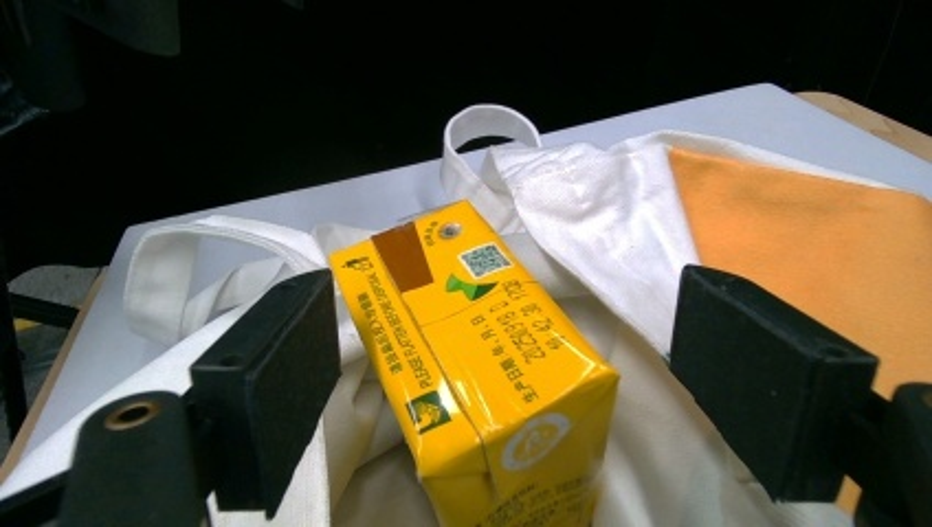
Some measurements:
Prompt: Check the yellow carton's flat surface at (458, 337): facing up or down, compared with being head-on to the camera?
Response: up

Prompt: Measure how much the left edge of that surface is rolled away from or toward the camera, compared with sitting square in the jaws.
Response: 8° away from the camera

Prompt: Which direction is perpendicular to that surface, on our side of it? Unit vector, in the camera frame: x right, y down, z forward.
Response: (-0.14, -0.69, -0.71)

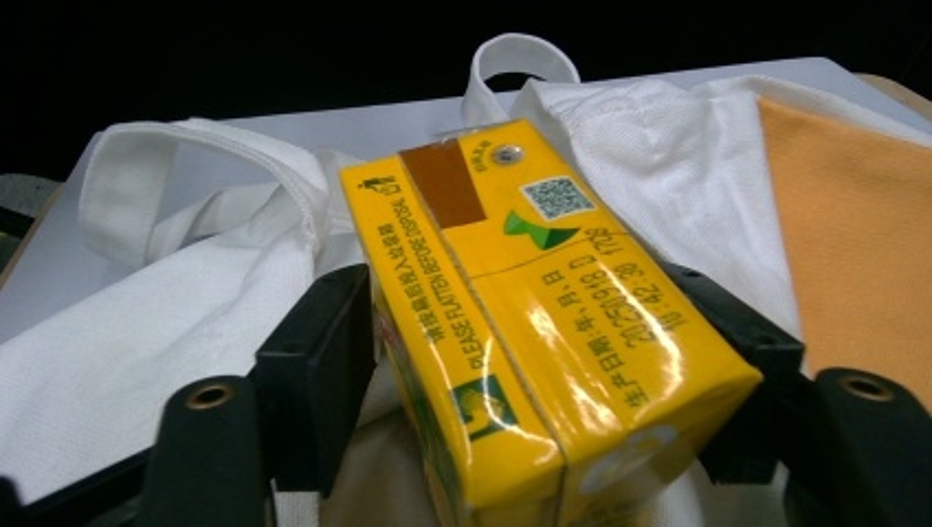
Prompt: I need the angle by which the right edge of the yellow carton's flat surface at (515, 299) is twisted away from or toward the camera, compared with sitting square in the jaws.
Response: 3° toward the camera

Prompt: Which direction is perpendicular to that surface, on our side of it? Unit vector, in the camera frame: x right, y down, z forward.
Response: (-0.05, -0.64, -0.76)

